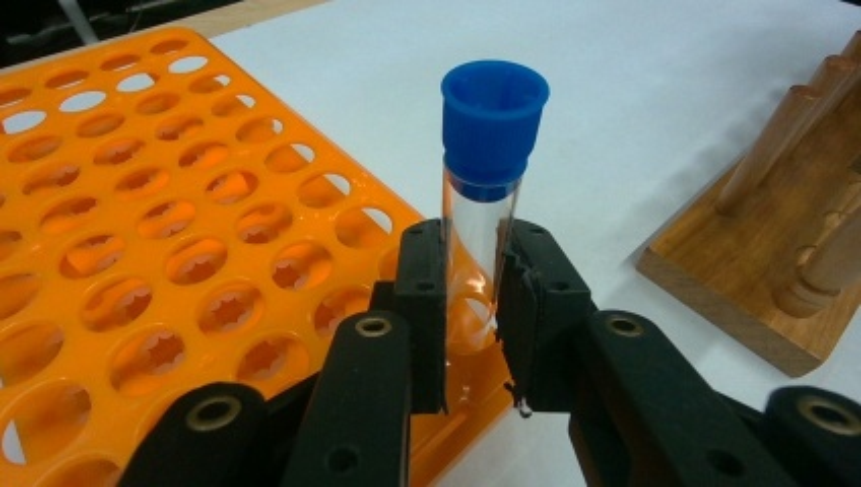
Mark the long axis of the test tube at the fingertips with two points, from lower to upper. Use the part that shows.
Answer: (465, 355) and (495, 61)
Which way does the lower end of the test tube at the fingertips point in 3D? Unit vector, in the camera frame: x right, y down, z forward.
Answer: (0.01, 0.69, 0.72)
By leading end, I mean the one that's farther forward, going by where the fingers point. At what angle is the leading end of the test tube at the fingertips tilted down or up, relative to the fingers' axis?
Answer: down by 61°
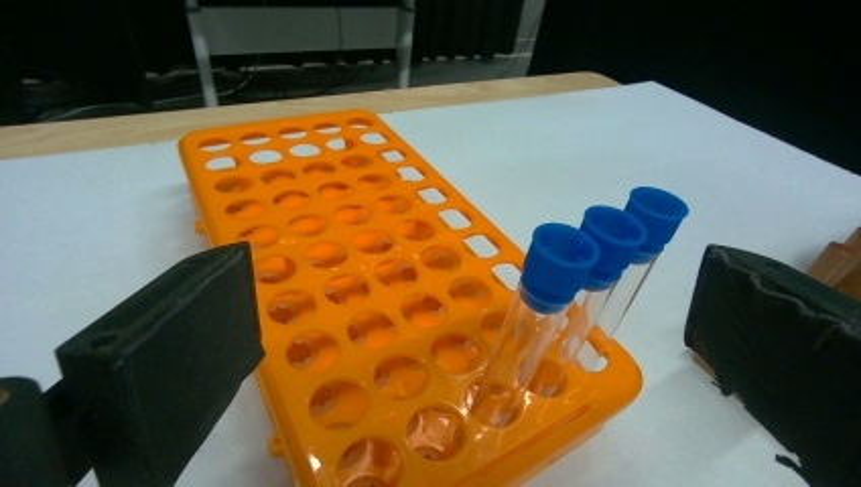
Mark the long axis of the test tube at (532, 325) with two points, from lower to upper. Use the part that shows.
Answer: (487, 424) and (575, 228)
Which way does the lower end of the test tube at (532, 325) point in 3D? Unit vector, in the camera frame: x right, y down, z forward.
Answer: (-0.13, 0.75, 0.64)
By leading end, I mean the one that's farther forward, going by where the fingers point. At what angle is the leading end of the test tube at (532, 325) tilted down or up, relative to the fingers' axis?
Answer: down by 67°
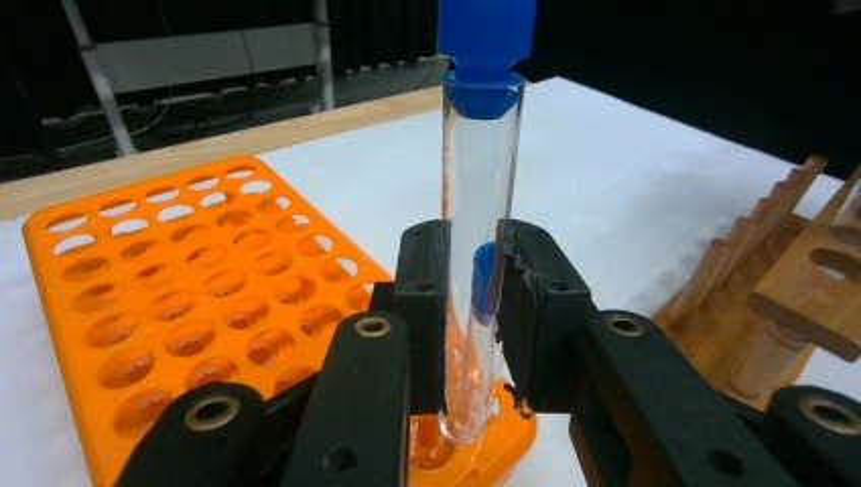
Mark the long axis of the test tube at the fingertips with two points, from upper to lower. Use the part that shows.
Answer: (486, 73) and (463, 442)
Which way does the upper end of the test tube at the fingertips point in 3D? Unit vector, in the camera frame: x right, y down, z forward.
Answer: (0.00, -0.87, -0.49)
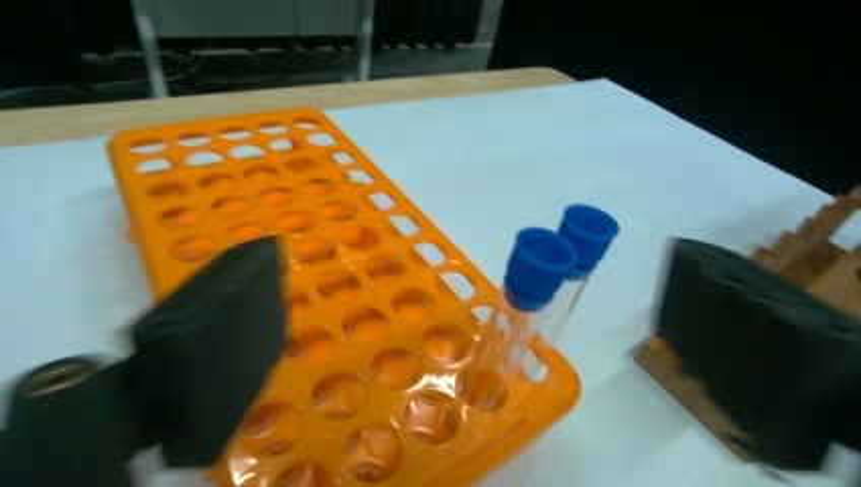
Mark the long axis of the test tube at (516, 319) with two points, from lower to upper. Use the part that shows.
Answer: (477, 408) and (555, 232)
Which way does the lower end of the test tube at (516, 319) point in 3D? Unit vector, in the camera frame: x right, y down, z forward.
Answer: (-0.10, 0.68, 0.73)
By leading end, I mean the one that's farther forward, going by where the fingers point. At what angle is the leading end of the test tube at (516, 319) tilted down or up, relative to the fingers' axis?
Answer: down by 61°
